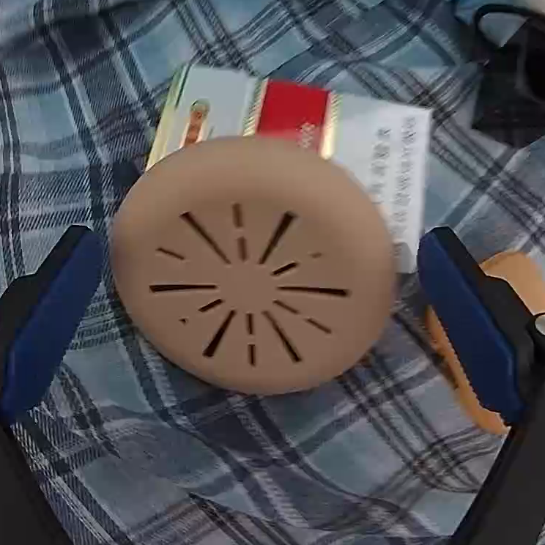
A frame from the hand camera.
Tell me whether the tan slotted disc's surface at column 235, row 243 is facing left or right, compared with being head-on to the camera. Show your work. Normal (right, down, forward): x=-0.11, y=0.45, z=-0.89
Result: left
